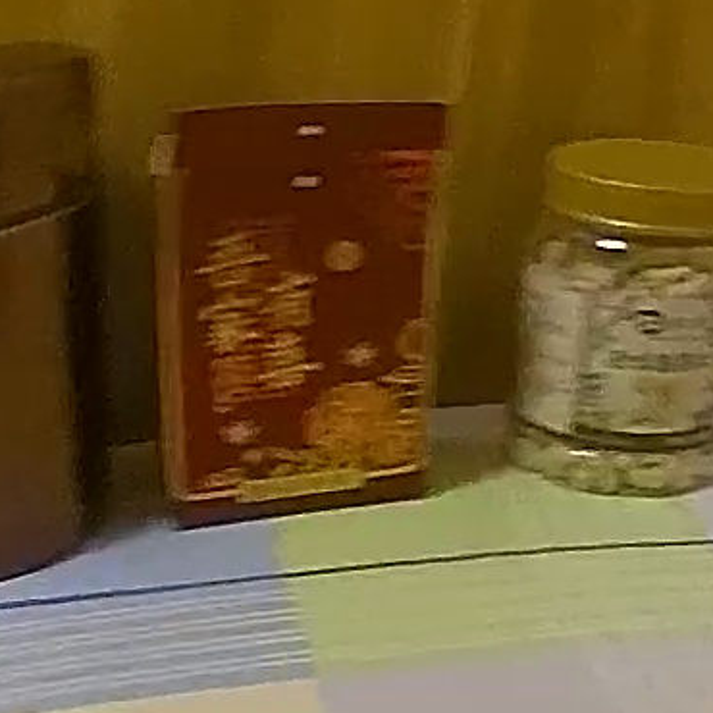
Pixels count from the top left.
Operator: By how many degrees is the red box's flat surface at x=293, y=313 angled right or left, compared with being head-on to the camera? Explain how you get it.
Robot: Normal (right, down, forward): (0.21, 0.33, -0.92)
Result: 11° right
